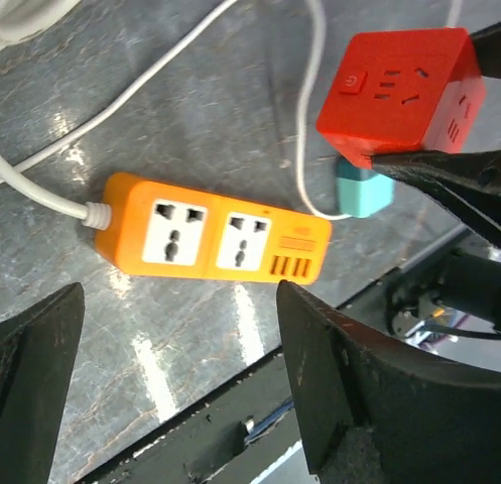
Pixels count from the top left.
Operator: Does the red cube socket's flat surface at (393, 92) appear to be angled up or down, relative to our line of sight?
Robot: Up
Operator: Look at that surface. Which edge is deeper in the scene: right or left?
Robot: The left edge
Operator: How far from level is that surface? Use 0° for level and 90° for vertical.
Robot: 78°
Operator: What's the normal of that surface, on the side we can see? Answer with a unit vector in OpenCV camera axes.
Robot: x=-0.52, y=-0.18, z=-0.83
